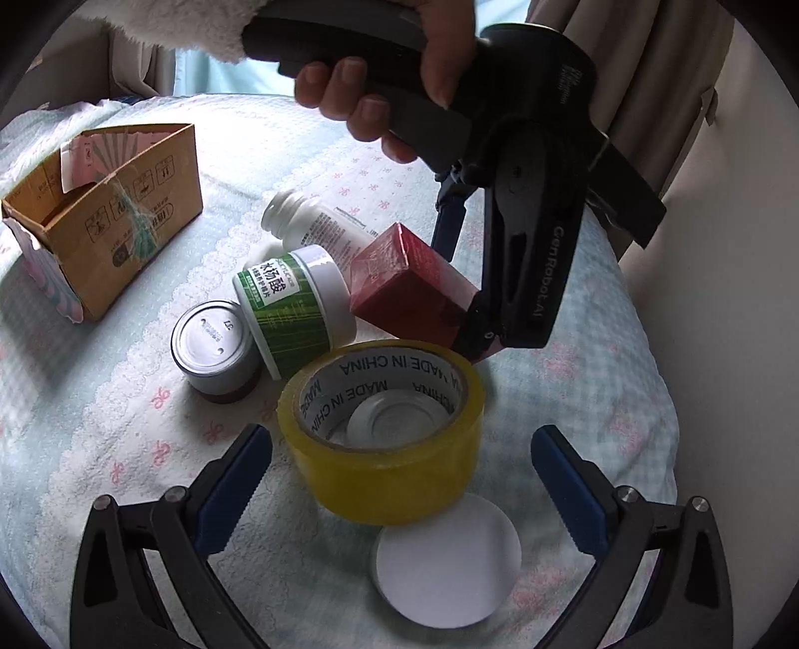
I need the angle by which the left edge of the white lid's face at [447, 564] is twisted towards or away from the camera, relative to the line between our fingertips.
Towards by 10°
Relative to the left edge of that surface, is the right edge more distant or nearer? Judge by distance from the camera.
More distant
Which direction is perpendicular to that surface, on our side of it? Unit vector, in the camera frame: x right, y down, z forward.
[0.18, -0.67, -0.72]
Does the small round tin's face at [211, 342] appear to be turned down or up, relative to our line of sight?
Up
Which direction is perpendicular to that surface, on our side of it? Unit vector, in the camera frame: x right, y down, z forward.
[0.26, -0.57, -0.78]
